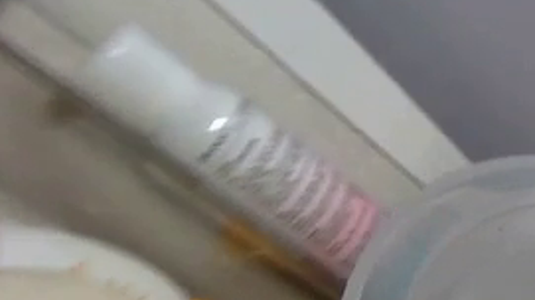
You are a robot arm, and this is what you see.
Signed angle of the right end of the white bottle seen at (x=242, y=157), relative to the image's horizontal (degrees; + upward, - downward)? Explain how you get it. Ends: right (x=370, y=247); left (x=93, y=52)
Result: -35
